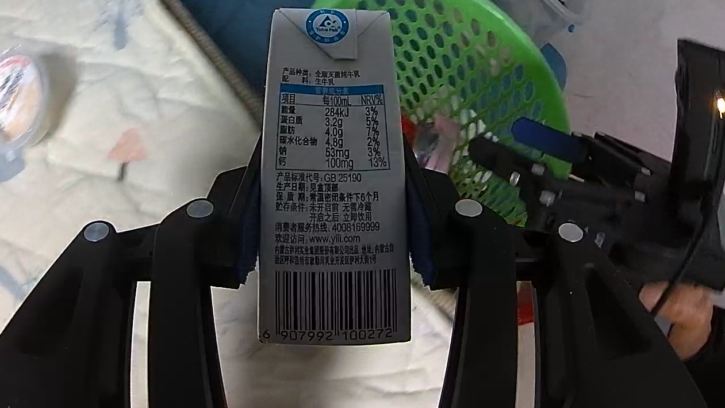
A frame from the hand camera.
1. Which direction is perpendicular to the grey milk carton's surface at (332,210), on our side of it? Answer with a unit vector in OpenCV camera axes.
x=0.12, y=-0.14, z=-0.98
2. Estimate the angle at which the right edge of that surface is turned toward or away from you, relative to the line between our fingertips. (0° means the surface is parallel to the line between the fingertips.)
1° away from me
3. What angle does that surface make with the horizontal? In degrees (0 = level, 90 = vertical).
11°
